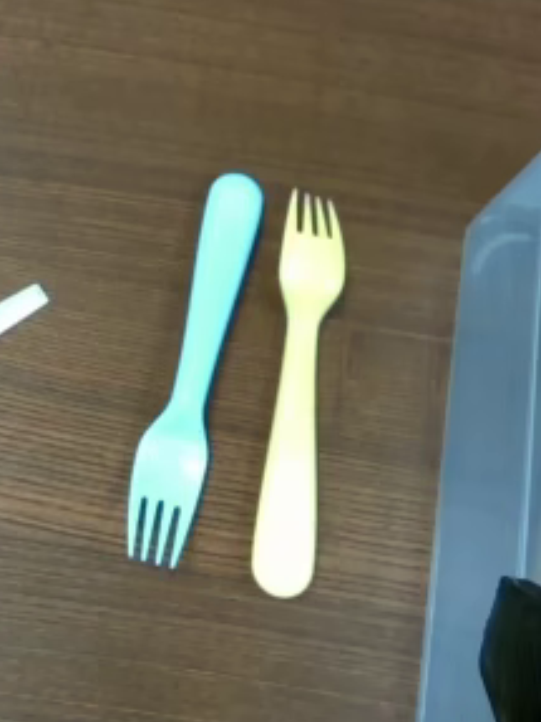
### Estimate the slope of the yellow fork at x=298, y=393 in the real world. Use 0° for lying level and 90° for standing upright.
2 deg

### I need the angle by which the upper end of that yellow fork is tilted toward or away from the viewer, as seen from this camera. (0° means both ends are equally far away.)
away from the viewer by 17 deg

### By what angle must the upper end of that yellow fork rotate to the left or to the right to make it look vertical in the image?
turn it to the left by 5 deg

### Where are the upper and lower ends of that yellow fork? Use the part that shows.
x=316, y=193 and x=279, y=597

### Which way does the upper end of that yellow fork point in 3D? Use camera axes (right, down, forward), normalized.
[0.10, -0.95, 0.30]

